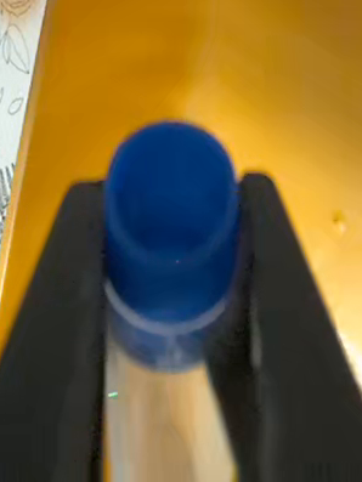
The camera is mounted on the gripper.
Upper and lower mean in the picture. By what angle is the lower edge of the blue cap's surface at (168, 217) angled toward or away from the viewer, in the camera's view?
17° toward the viewer.
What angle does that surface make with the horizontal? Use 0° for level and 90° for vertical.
47°.
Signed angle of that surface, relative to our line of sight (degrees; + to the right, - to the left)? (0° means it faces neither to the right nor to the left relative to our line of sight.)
-4
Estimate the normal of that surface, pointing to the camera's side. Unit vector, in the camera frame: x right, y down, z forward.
x=-0.06, y=-0.26, z=-0.96
